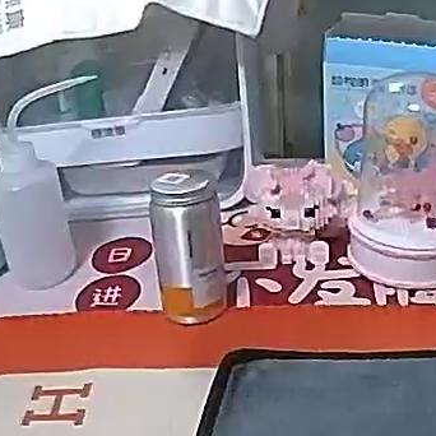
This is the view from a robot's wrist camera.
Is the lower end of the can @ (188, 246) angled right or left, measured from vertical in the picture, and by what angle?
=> right by 8°
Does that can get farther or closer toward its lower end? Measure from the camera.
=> farther
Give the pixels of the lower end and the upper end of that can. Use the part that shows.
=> (199, 323) and (177, 170)
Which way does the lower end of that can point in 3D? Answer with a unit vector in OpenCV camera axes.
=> x=0.11, y=0.93, z=0.35
